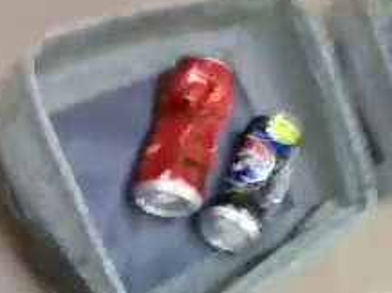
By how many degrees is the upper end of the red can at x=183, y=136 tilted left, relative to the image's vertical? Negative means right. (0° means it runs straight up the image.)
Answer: -17
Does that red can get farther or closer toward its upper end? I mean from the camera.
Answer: farther
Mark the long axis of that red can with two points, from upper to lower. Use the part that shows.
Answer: x=208, y=57 and x=161, y=217
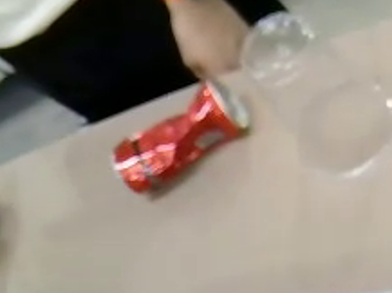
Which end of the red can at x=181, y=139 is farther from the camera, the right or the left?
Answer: left
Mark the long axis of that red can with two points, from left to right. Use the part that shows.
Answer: x=123, y=179 and x=240, y=99
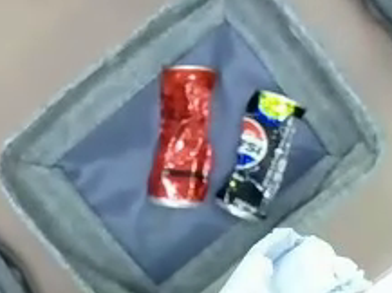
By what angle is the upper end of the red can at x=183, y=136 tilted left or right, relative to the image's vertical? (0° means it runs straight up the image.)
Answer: 4° right
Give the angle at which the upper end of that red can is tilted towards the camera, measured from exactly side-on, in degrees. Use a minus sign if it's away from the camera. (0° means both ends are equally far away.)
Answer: 1
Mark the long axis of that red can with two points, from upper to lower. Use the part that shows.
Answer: x=187, y=64 and x=178, y=207
